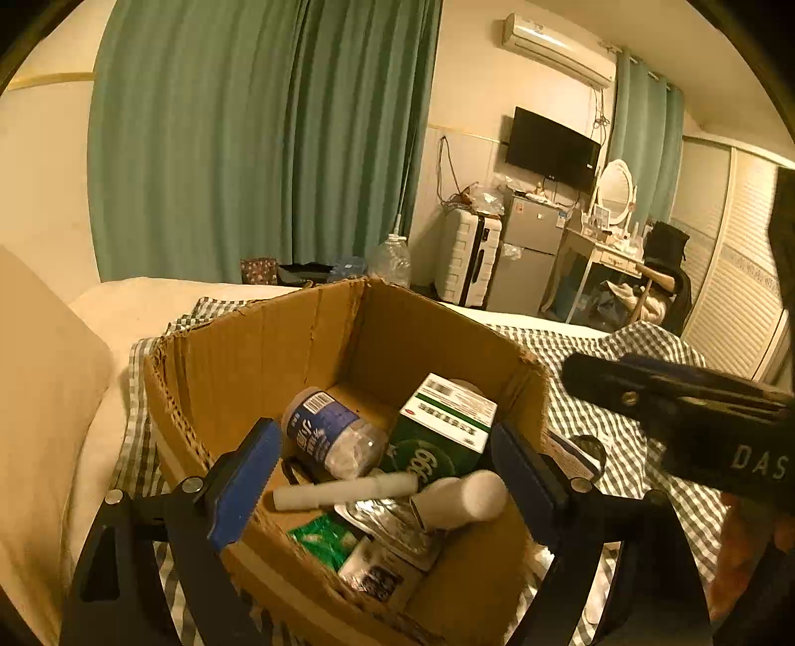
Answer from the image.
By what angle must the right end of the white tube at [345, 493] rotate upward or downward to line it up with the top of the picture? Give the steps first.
Ends: right [417, 479]; left [272, 501]
Result: Turn it 8° downward.
